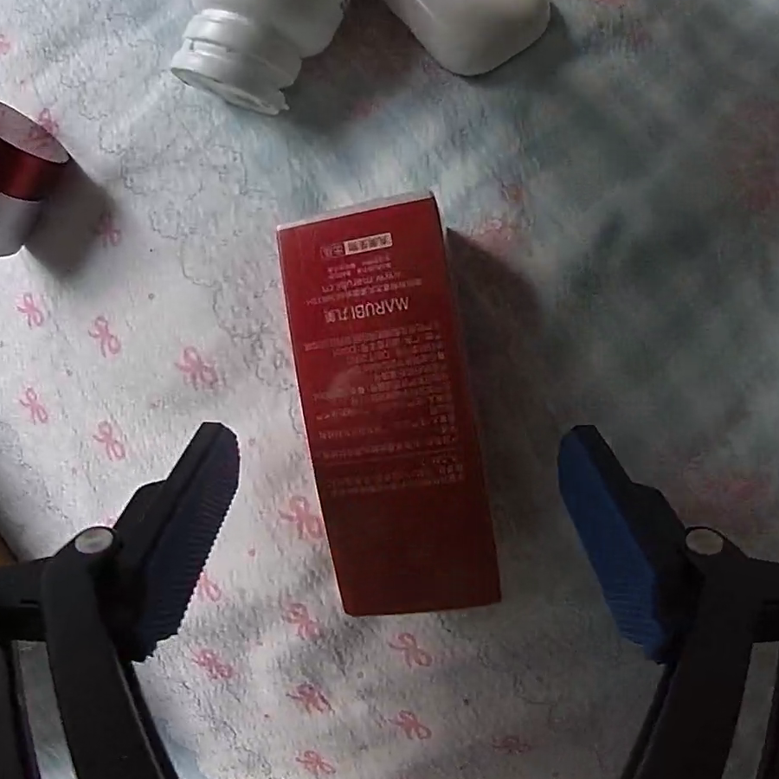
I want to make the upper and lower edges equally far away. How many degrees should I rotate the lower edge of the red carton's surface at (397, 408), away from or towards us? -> turn it towards us by 8°
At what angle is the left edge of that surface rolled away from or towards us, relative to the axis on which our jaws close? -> away from us by 8°
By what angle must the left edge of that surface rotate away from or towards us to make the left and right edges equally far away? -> turn it towards us by 7°
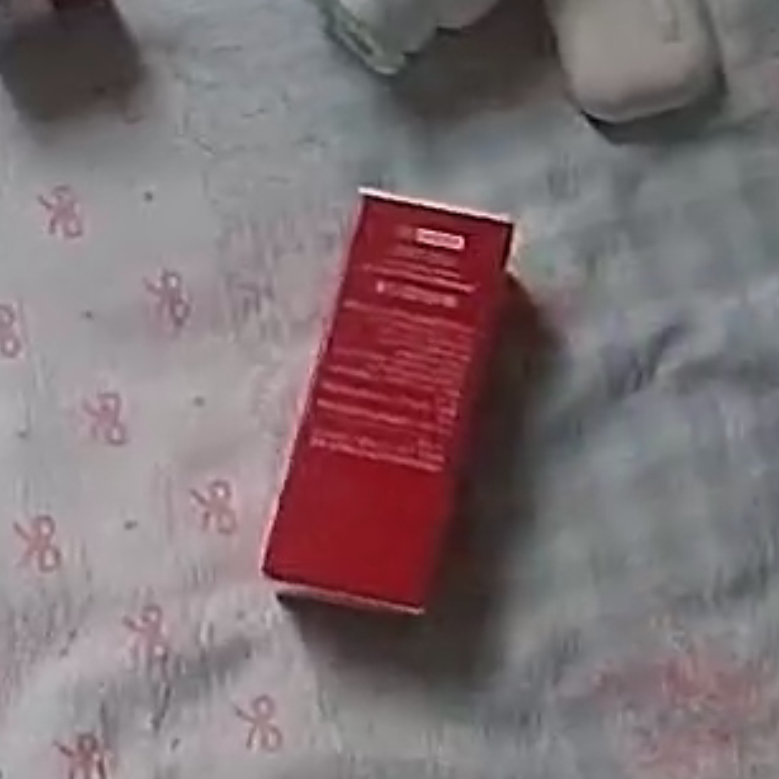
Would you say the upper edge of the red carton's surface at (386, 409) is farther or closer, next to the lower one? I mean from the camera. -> farther
